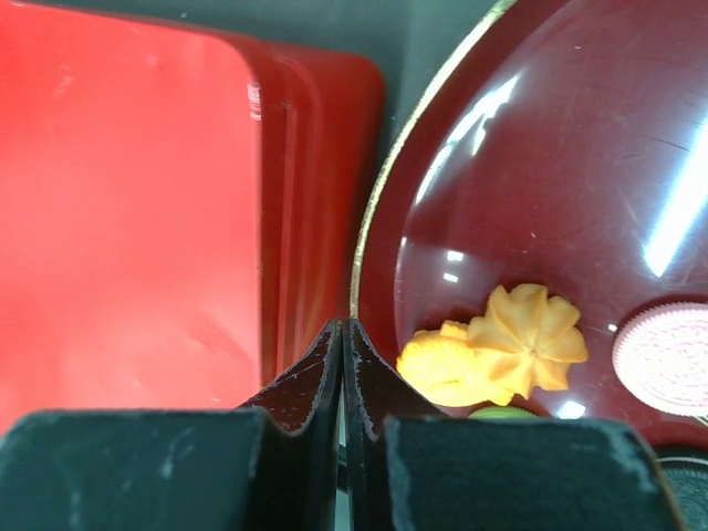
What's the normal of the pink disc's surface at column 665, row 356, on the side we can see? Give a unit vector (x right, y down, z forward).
[-0.42, 0.38, -0.82]

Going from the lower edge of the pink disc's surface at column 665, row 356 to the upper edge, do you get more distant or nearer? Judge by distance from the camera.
nearer

